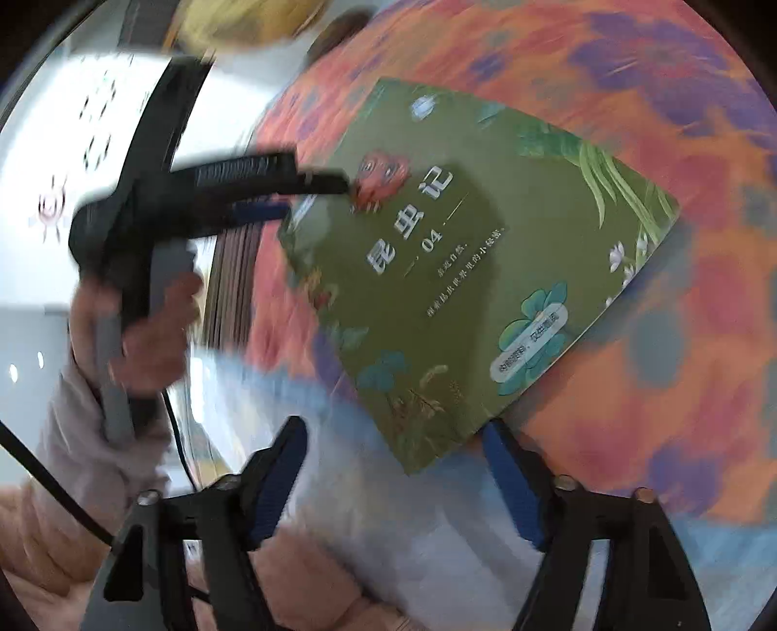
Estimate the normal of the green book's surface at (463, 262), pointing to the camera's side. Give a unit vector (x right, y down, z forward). [-0.68, -0.09, -0.73]
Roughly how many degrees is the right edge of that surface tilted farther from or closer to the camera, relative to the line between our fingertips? closer by 42°
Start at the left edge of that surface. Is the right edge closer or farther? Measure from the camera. closer
